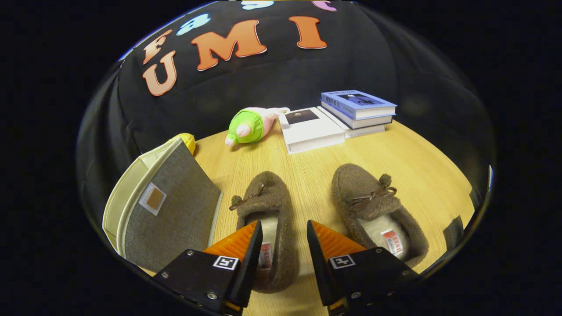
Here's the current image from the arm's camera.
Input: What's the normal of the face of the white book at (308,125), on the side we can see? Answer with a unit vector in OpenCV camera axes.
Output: [-0.23, -0.76, -0.61]
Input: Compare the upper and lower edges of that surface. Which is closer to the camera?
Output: Lower
